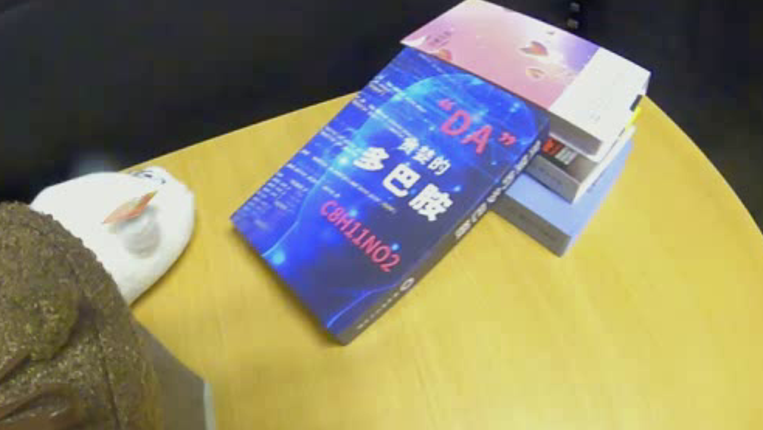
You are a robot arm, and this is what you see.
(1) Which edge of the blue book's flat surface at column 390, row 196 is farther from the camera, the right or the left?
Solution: The left edge.
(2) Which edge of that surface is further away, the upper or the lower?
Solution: The upper edge.
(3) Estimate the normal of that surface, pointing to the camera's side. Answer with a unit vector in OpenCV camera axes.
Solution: [-0.25, -0.43, -0.87]
